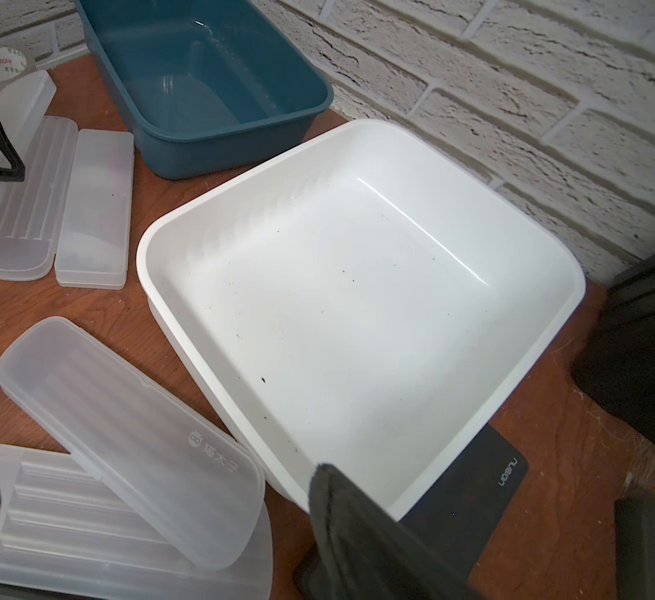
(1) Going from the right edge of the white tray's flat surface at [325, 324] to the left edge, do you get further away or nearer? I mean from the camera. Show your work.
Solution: Normal (right, down, forward): x=0.44, y=-0.44, z=-0.79
Result: nearer
